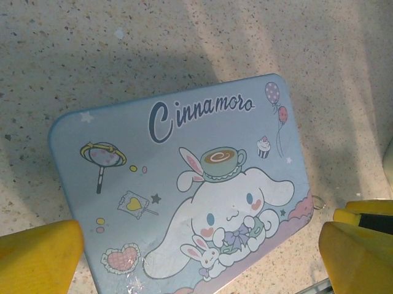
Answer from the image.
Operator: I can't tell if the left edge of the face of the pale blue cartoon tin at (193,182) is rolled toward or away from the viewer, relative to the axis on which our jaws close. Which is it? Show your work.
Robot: Normal (right, down, forward): x=0.51, y=-0.03, z=-0.86
Line between the fingertips: x=1.00, y=0.00, z=-0.02
Result: Toward.
